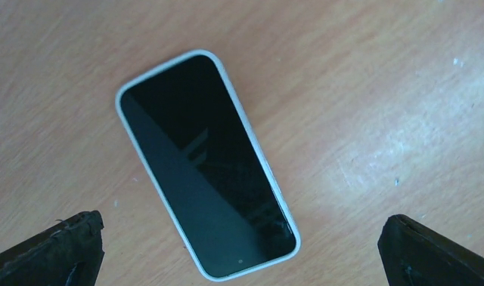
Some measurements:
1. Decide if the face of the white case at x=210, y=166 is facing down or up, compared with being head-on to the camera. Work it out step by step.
Normal (right, down, forward): x=-0.08, y=0.24, z=-0.97
Result: Down.
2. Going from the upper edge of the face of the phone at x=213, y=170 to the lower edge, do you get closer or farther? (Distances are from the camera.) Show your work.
Normal (right, down, forward): x=-0.08, y=0.24, z=-0.97
Result: Farther.
